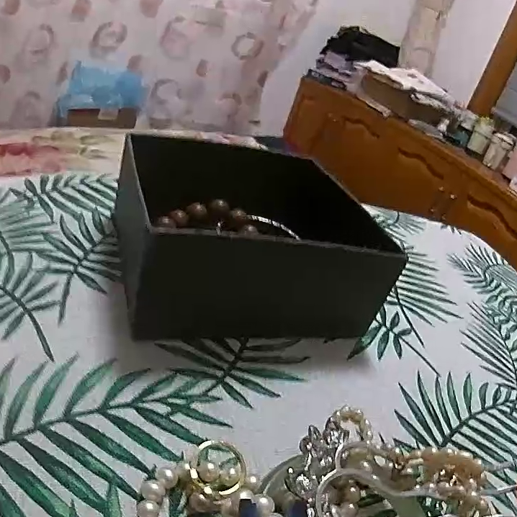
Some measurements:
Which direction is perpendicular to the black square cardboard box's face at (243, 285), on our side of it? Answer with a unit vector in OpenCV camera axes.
[0.30, 0.57, -0.76]
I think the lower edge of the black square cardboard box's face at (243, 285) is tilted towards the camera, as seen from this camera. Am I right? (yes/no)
No.
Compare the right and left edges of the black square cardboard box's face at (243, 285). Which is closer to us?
The left edge.
